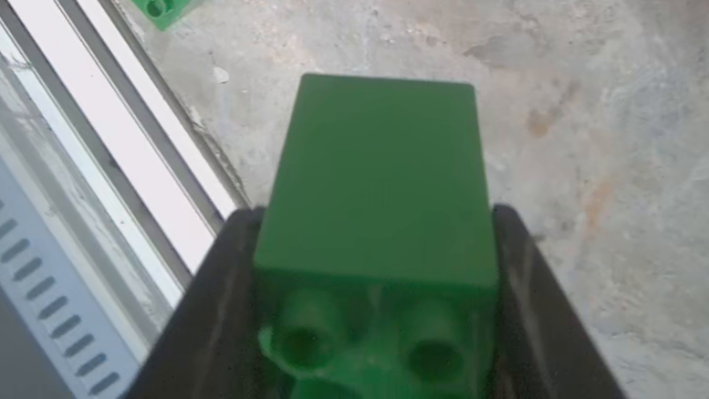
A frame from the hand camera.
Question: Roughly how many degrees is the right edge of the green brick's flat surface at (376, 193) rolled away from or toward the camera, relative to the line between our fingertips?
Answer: 0 degrees

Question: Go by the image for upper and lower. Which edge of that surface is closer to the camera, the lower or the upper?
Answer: Lower

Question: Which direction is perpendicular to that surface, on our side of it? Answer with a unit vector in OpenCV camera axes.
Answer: [-0.01, -0.72, -0.69]

